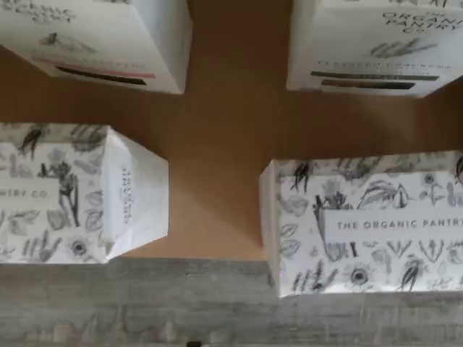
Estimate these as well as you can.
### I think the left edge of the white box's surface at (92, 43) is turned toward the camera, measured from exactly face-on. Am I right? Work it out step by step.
Normal (right, down, forward): (-0.11, 0.99, -0.08)
Result: no

